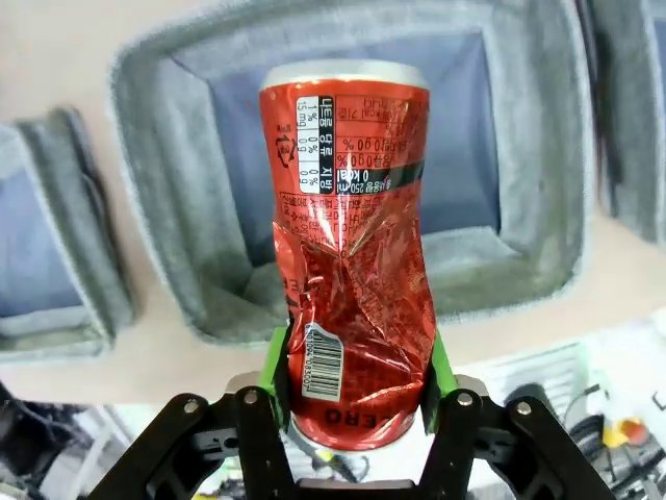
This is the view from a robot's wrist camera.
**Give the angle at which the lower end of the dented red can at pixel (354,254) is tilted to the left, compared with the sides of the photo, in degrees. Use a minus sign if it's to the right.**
-4

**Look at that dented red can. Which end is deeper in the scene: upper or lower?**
Lower

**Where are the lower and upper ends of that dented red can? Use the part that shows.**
(367,449) and (339,59)

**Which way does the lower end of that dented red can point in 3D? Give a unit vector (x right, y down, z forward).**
(0.09, 0.94, 0.32)

